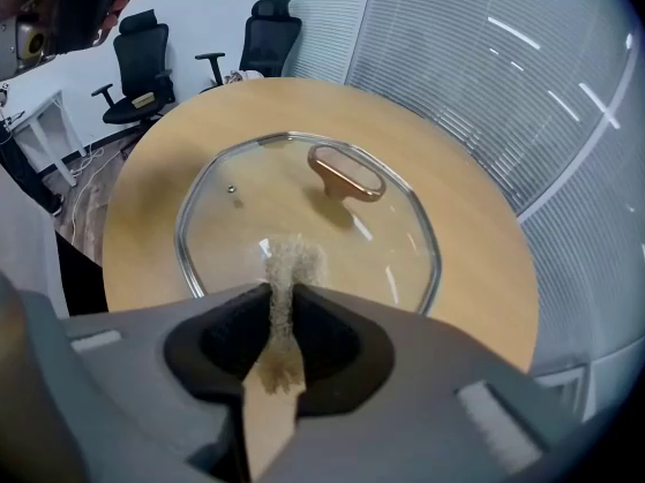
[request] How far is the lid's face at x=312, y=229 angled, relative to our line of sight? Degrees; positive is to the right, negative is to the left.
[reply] 17
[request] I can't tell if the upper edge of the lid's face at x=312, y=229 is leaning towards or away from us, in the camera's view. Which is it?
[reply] Away
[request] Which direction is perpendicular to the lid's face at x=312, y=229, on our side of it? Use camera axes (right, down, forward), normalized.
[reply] [0.31, -0.43, -0.85]
